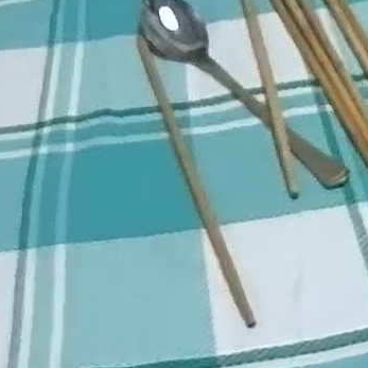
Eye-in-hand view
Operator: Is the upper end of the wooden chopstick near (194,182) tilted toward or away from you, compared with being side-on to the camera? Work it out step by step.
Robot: Ends: upper (138,35); lower (252,327)
Axis, lower to upper (right, down, forward): x=-0.26, y=-0.71, z=0.65
Result: away from me
